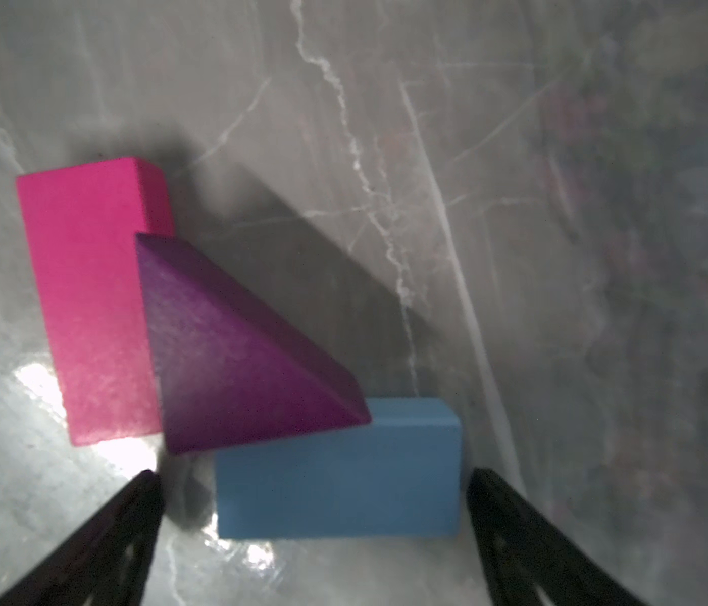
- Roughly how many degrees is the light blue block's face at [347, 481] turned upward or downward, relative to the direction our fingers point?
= upward by 22 deg
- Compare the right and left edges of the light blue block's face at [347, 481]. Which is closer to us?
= the left edge
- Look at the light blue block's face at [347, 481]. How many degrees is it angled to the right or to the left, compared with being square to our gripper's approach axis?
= to the right by 2 deg
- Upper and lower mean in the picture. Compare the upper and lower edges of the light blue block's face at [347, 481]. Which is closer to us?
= the upper edge
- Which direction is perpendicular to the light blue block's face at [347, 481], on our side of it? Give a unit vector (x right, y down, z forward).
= [0.20, 0.09, -0.98]
